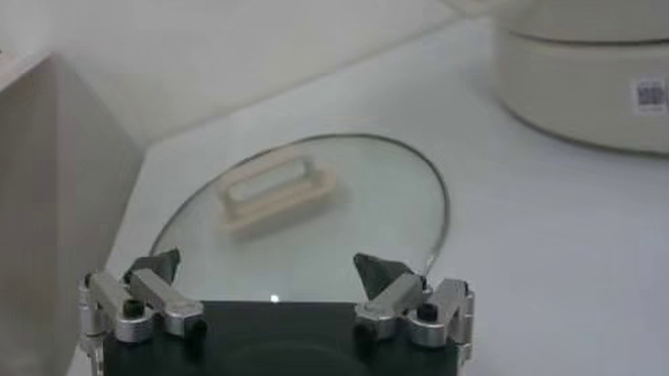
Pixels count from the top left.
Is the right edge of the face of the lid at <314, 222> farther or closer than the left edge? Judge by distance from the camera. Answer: Closer
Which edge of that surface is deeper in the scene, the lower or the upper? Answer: Upper
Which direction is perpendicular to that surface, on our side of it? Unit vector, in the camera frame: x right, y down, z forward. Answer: x=-0.27, y=-0.76, z=-0.59
